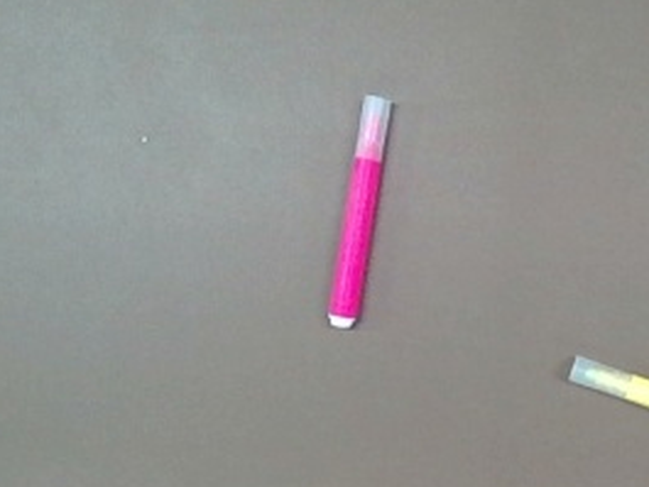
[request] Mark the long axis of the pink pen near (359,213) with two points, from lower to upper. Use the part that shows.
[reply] (340,327) and (379,96)
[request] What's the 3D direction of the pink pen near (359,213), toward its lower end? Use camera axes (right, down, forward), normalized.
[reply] x=-0.17, y=0.99, z=-0.01
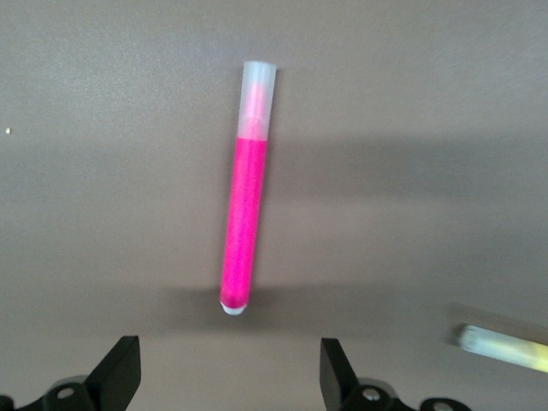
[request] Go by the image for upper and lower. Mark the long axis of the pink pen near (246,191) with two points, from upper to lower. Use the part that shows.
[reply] (260,61) and (234,314)
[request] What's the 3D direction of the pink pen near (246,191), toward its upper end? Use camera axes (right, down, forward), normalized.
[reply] x=0.12, y=-0.97, z=-0.19
